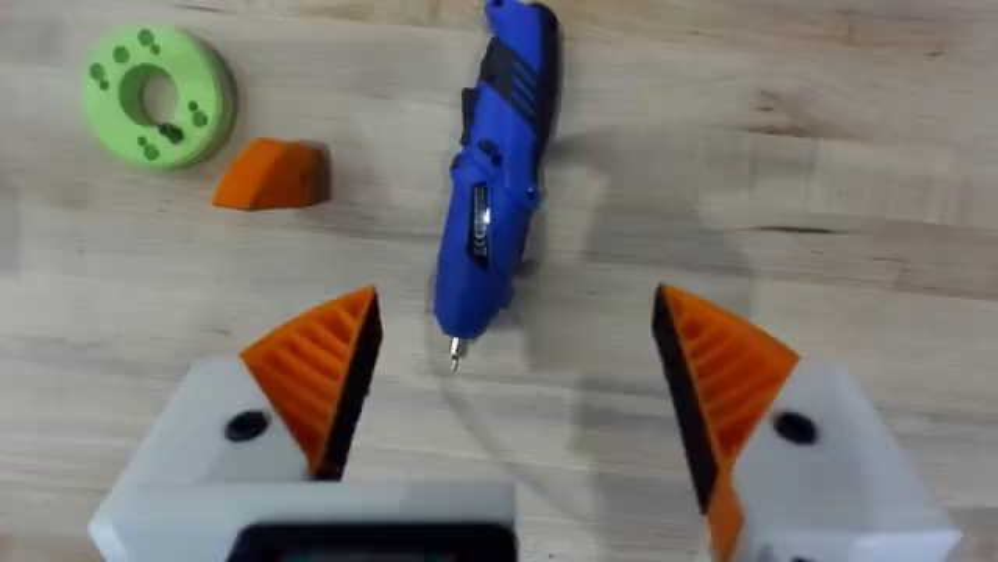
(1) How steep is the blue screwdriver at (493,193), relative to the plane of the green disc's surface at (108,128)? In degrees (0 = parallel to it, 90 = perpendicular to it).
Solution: 3°
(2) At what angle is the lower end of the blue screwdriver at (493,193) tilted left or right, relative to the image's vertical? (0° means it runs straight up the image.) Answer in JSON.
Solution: {"direction": "left", "degrees": 13}
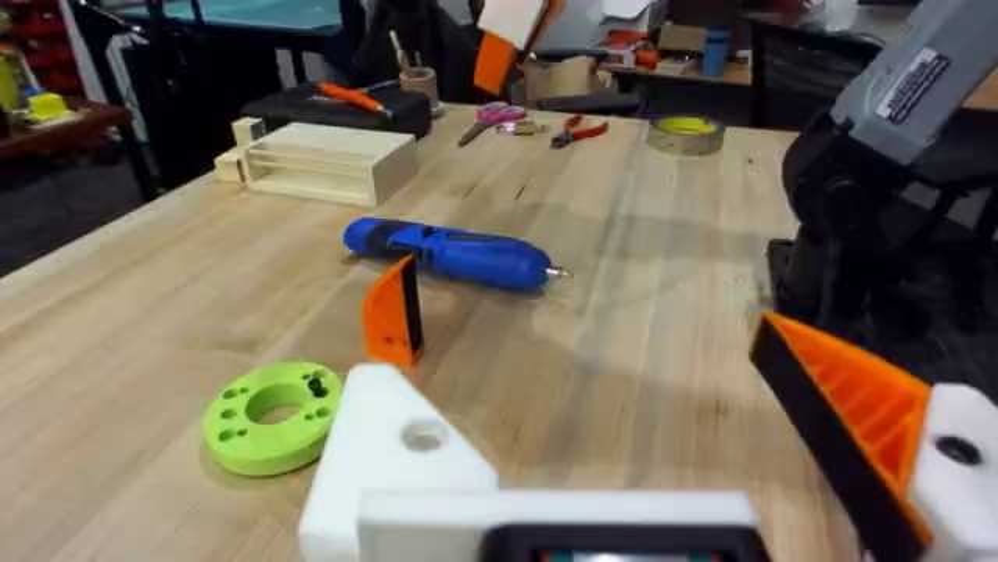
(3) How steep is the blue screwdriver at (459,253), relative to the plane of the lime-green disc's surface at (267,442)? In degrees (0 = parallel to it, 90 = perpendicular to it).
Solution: 1°
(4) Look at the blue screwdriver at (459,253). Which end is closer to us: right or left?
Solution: right
